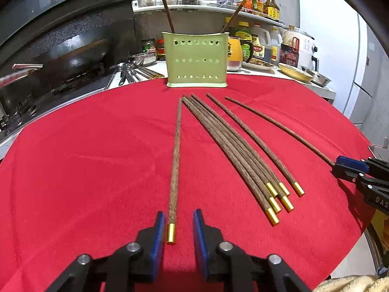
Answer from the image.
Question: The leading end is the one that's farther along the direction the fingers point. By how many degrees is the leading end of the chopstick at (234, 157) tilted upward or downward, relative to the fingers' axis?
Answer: Up by 34°

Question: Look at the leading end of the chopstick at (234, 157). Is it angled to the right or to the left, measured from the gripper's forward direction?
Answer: Left

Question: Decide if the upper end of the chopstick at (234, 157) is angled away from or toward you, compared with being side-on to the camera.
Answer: Away

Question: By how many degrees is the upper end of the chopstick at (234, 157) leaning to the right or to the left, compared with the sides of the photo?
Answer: Left by 37°

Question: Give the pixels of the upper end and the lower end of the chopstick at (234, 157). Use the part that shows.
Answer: (183, 97) and (278, 223)

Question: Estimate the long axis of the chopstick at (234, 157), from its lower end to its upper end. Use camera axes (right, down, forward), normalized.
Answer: [-0.36, -0.59, 0.72]

